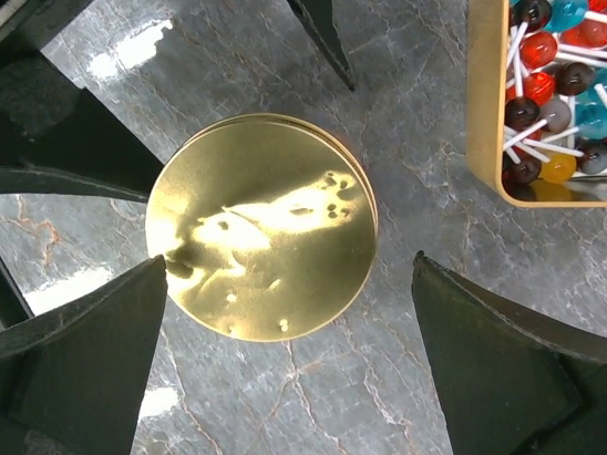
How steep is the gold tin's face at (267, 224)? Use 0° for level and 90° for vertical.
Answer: 4 degrees
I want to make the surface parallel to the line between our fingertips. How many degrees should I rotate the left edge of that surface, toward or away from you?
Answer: turn it 4 degrees toward me
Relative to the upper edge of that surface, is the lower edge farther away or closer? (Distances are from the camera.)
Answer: farther away
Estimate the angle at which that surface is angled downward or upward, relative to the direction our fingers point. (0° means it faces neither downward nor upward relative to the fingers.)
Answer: 37 degrees up
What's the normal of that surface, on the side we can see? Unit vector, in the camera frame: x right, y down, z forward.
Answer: [-0.05, 0.26, -0.96]
